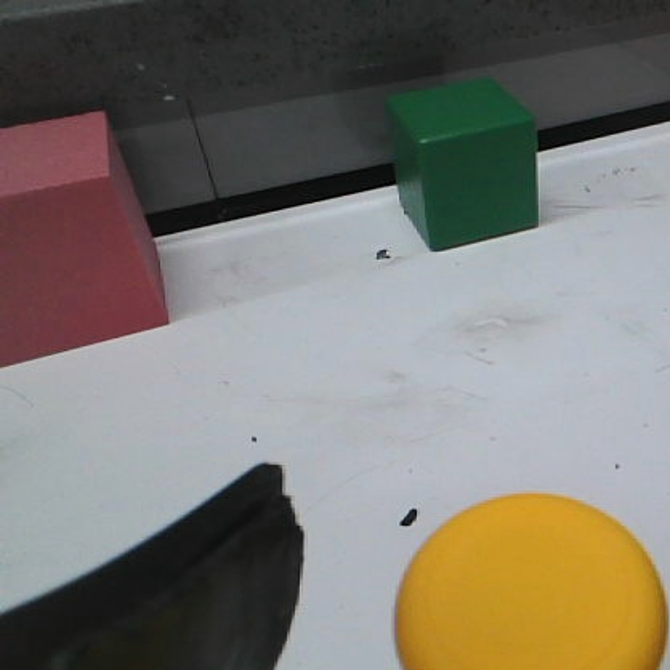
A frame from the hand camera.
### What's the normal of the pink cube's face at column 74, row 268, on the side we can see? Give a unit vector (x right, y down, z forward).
(0.22, 0.56, -0.80)

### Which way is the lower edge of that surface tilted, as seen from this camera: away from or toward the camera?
away

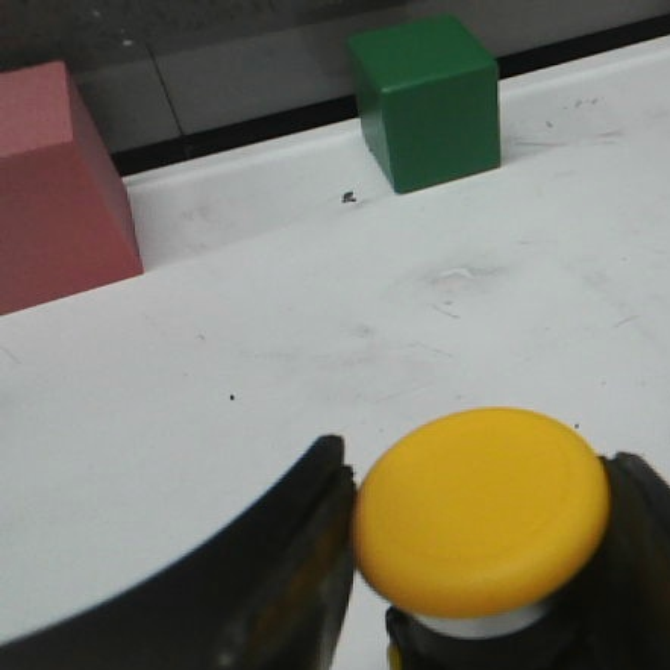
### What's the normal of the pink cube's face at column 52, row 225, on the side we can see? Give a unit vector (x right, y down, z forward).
(0.27, 0.68, -0.68)

